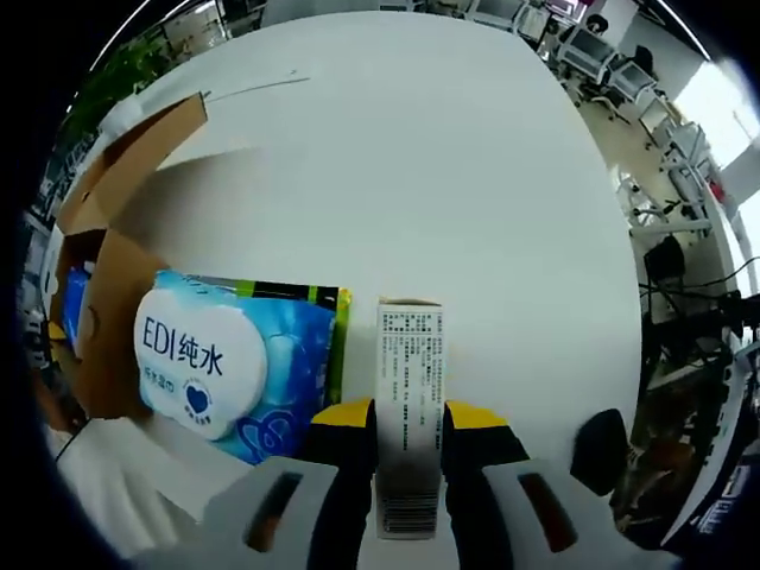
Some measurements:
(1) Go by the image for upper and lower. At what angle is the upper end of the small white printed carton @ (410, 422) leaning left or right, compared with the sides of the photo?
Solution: 0°.
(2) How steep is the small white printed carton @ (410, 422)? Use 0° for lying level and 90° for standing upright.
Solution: 6°.
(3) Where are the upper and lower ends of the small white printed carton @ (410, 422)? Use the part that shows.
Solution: (409, 299) and (410, 540)
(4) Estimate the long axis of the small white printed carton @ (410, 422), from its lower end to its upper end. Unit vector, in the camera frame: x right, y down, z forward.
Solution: (0.00, -0.99, 0.15)
